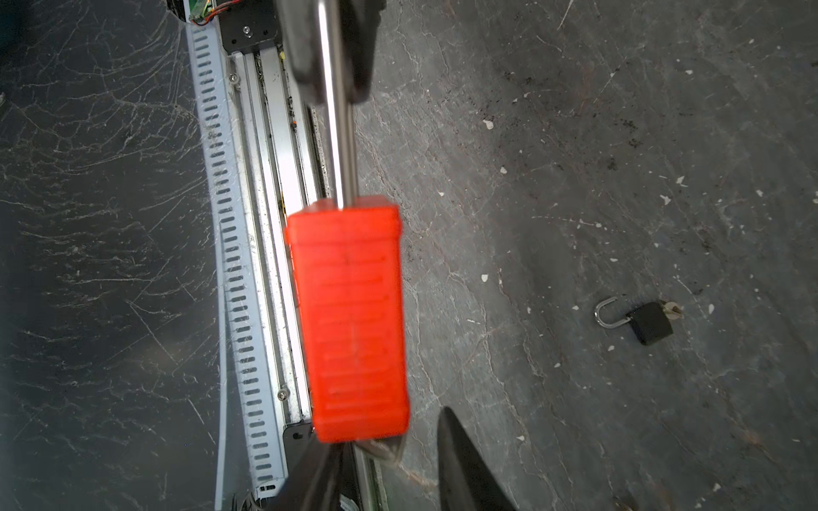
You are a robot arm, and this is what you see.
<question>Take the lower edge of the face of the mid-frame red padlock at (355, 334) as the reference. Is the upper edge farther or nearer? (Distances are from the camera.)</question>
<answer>Nearer.</answer>
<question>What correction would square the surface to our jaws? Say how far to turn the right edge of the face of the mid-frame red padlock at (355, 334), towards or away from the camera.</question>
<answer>Turn it towards the camera by 5 deg.</answer>
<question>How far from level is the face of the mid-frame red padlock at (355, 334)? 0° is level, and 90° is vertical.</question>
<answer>21 deg.</answer>
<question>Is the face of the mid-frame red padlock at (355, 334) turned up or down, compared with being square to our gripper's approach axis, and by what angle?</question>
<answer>Up by 12 deg.</answer>
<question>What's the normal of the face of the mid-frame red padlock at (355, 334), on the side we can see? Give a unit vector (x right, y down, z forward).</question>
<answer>[0.15, 0.26, -0.95]</answer>
